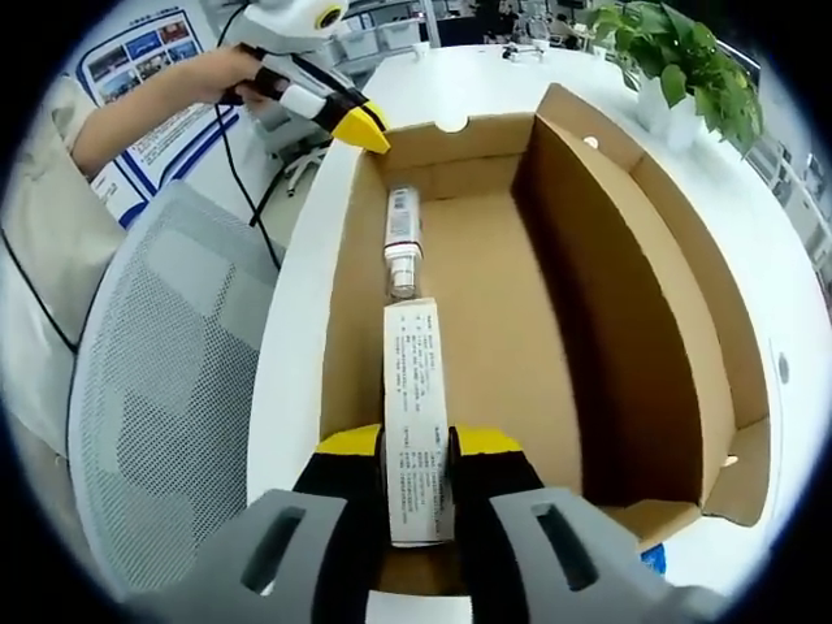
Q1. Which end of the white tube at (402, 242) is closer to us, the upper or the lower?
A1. the lower end

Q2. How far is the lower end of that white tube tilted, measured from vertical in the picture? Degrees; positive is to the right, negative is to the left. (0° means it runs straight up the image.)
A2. 1

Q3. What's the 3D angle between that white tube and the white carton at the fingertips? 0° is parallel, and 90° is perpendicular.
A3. 7 degrees

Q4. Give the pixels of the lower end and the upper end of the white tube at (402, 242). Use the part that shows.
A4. (403, 298) and (401, 186)

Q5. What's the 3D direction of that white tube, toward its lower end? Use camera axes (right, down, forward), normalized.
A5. [0.04, 0.92, -0.40]

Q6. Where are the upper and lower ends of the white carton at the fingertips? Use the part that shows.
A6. (410, 299) and (422, 546)

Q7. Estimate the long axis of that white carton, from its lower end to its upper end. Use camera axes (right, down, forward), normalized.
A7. [-0.04, -0.86, 0.50]

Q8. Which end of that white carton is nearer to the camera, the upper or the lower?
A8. the lower end

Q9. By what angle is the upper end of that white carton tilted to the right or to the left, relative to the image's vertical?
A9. 3 degrees to the left

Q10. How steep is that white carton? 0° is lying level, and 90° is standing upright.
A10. 1 degree

